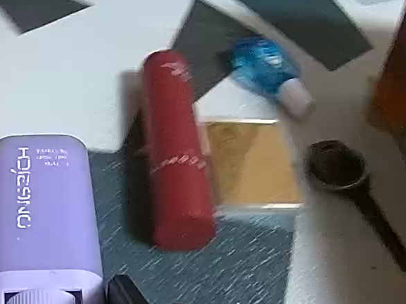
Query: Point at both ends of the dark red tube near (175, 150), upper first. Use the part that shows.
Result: (158, 51) and (188, 250)
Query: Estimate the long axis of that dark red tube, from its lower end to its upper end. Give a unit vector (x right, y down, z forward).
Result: x=-0.15, y=-0.71, z=0.68
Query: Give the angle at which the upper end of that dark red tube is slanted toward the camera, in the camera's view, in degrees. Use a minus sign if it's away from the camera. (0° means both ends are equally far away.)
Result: -46
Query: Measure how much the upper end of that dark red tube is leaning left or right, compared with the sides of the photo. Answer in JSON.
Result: {"direction": "left", "degrees": 9}
